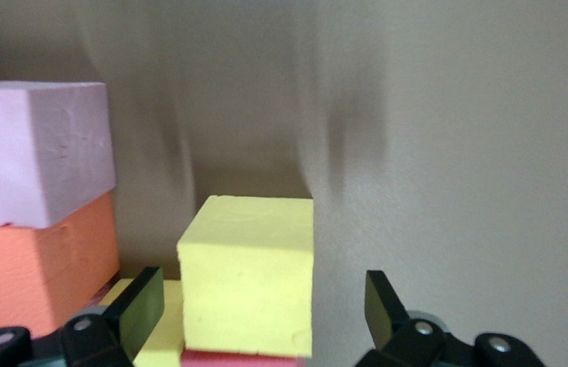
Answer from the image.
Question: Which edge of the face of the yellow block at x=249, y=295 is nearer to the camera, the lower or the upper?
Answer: upper

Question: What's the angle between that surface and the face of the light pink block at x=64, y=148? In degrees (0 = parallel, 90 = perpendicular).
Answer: 89 degrees

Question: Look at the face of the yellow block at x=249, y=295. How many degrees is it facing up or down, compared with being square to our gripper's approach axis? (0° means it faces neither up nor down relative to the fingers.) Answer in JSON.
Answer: {"direction": "down", "degrees": 11}

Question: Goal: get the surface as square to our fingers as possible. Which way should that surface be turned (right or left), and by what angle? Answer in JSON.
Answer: {"turn": "right", "degrees": 3}

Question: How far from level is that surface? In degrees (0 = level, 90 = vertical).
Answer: 1 degree

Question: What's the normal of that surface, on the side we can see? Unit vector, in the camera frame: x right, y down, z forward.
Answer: x=-0.06, y=0.34, z=-0.94

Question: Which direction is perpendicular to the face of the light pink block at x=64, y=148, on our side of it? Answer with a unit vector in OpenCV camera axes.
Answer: x=1.00, y=0.04, z=-0.07

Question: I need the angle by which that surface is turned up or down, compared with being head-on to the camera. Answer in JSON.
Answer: {"direction": "down", "degrees": 2}

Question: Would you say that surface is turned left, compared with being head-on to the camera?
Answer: nope

